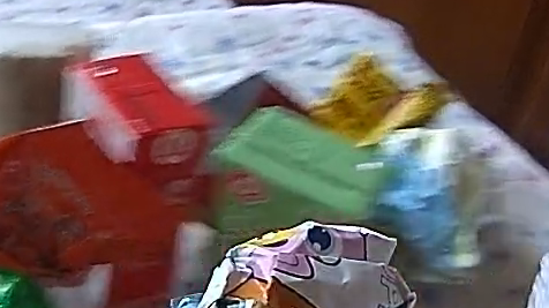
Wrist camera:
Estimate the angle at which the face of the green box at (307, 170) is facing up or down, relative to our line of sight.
46 degrees up
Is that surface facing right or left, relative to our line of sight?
right
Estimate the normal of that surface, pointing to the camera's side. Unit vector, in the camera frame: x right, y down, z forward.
x=0.08, y=-0.73, z=-0.68
